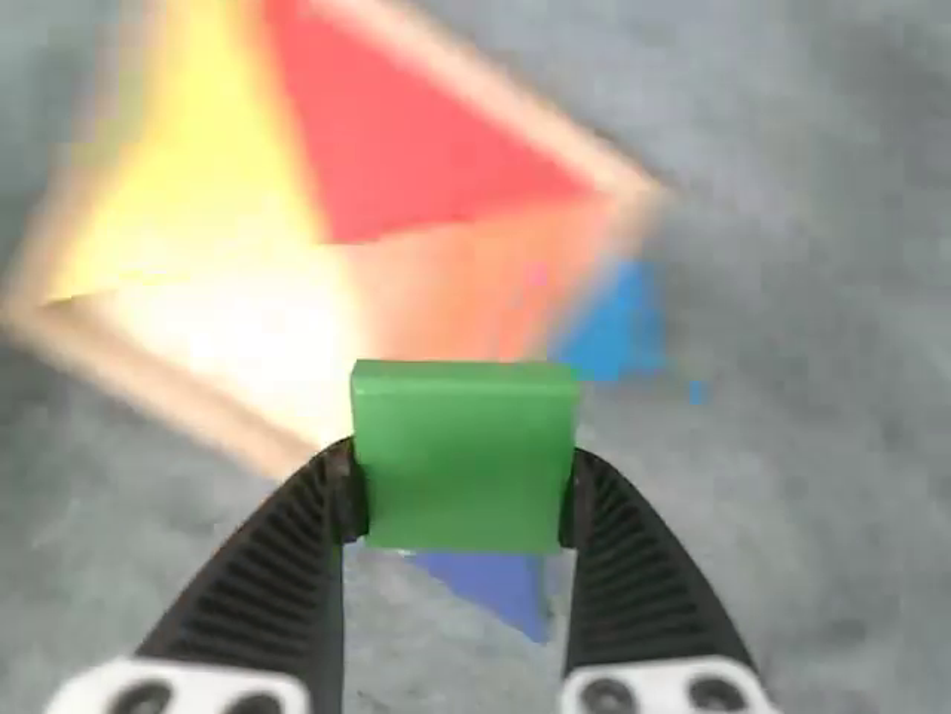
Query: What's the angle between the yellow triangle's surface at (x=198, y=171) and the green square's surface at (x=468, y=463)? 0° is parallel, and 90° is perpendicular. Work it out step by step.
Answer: Normal (right, down, forward): x=-0.02, y=0.21, z=-0.98
Other normal: x=-0.05, y=0.44, z=-0.90
Result: 14°
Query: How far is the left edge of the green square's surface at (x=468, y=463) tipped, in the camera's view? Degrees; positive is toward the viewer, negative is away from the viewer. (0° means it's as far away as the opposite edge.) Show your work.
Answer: Normal (right, down, forward): x=-0.05, y=0.44, z=-0.90
Result: -4
